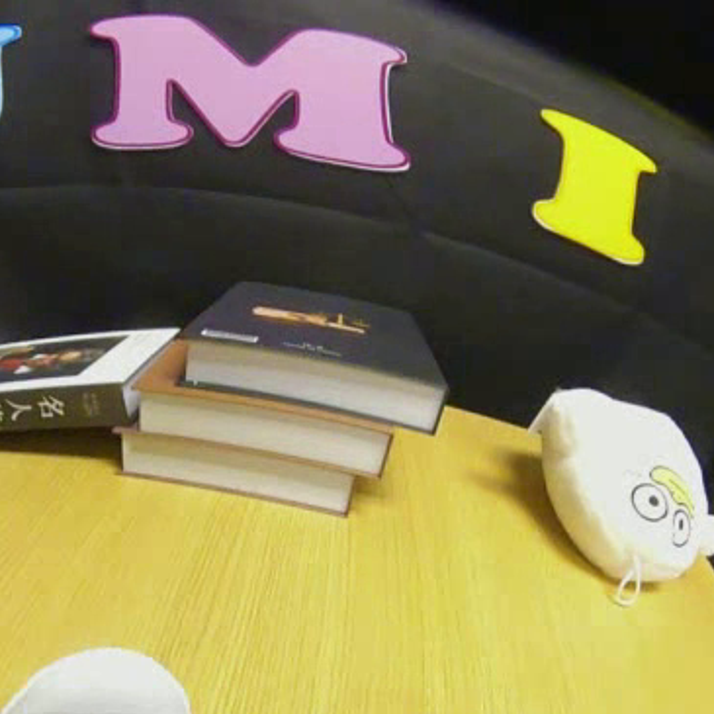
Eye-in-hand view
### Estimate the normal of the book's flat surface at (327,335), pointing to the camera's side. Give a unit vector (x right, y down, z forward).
x=0.21, y=-0.94, z=-0.27

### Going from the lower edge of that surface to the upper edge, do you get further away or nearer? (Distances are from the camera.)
Further away.

